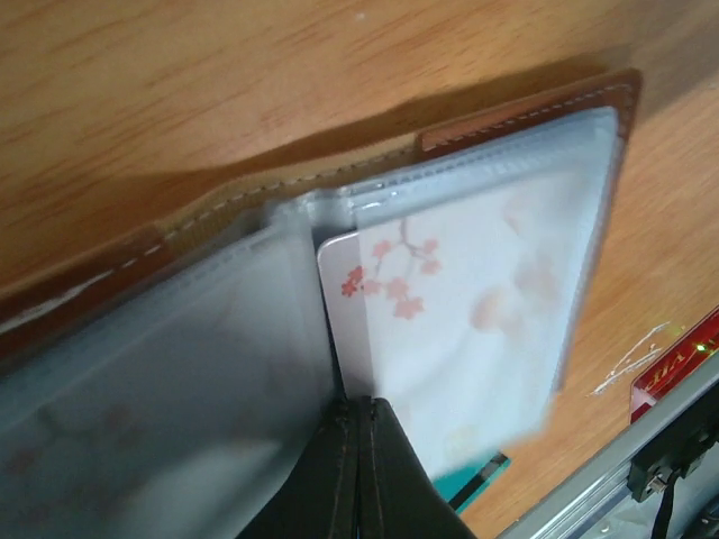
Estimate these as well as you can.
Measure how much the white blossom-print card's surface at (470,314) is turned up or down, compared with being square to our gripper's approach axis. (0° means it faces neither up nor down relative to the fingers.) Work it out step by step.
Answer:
Normal (right, down, forward): x=0.44, y=0.47, z=-0.76
Fingers: x=0.01, y=-0.44, z=0.90
Result: 5° down
